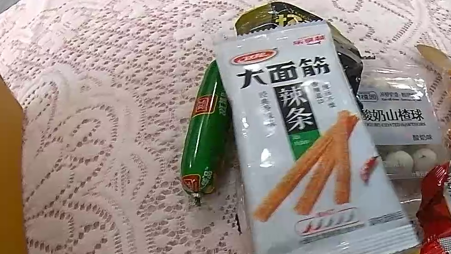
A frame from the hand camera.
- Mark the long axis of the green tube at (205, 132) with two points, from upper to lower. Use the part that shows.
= (219, 61) and (197, 205)
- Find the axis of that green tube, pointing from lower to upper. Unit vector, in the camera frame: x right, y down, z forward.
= x=0.09, y=-0.88, z=0.47
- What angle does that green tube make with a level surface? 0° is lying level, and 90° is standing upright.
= 4°.
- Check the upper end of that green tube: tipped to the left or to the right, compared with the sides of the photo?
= To the right.
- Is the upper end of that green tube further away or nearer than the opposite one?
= Further away.
